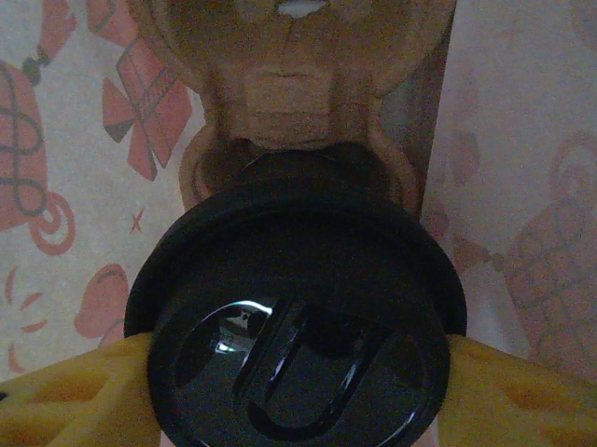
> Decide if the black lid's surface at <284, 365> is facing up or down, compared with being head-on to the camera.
Down.
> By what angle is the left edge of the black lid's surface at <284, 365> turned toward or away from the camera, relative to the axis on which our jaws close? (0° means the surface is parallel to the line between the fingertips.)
2 degrees toward the camera.
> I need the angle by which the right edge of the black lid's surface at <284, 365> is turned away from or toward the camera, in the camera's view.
0 degrees.
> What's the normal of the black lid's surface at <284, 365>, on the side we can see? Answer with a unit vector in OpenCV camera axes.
[0.03, 0.41, -0.91]
